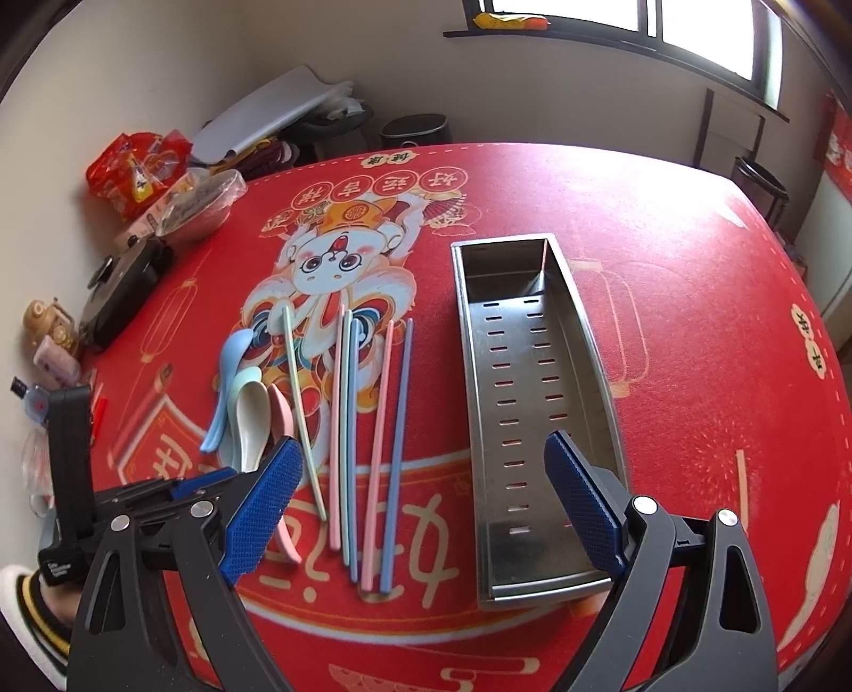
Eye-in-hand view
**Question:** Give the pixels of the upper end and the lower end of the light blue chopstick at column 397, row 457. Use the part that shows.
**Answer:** column 410, row 318 and column 385, row 593

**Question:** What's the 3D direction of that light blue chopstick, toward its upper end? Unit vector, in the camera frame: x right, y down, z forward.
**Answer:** x=0.06, y=-0.83, z=0.55

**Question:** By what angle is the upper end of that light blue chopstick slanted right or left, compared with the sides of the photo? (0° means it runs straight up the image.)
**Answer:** 5° right.

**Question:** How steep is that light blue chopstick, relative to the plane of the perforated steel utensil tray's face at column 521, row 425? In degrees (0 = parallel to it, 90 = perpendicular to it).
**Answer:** 0°.

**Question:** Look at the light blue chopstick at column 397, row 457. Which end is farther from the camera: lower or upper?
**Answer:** Upper.

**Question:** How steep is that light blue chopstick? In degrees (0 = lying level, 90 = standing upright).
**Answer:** 0°.

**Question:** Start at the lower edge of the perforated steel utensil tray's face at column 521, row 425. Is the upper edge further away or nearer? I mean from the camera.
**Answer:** Further away.

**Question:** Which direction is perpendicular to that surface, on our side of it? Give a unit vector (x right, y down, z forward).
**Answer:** x=-0.17, y=-0.55, z=-0.82

